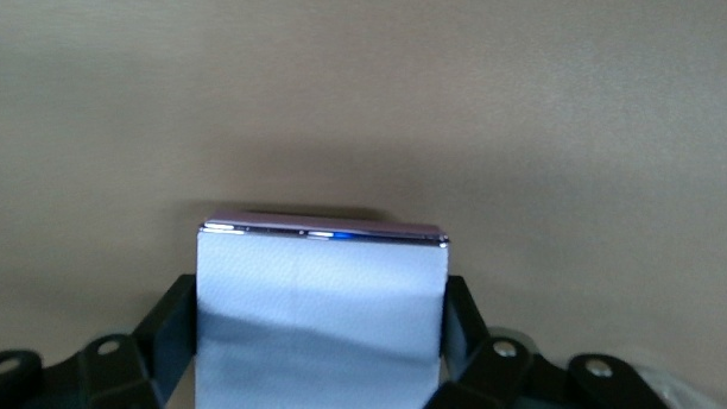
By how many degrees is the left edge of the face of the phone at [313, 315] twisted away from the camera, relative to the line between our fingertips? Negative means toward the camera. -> 2
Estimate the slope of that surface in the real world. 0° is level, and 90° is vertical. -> 8°
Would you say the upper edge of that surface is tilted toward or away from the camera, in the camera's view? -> Toward the camera
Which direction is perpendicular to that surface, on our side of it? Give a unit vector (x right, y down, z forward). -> [-0.02, 0.24, -0.97]
